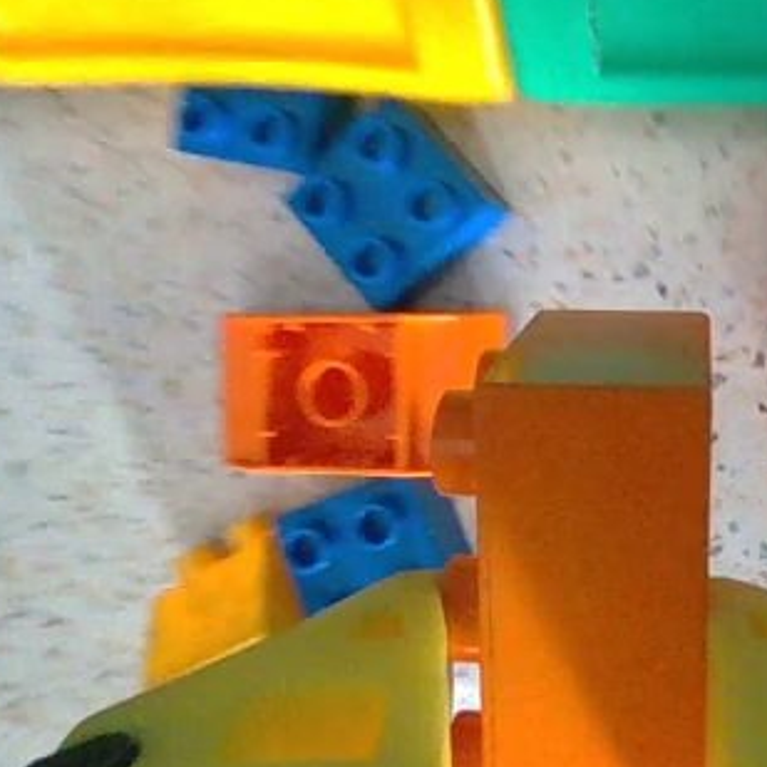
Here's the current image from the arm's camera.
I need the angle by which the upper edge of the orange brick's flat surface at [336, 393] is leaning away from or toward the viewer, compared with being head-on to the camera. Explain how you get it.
Normal (right, down, forward): x=-0.40, y=0.11, z=-0.91
Result: Toward the viewer by 8°
